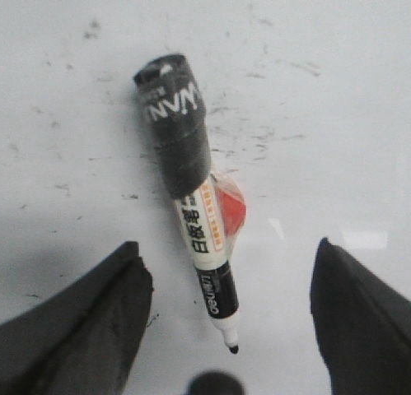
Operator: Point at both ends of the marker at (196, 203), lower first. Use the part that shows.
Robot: (236, 353) and (157, 58)
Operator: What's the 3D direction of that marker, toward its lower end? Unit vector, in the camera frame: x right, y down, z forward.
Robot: (0.21, 0.81, 0.55)
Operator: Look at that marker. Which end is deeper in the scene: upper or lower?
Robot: the lower end
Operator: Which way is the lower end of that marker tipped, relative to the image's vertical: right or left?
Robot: right
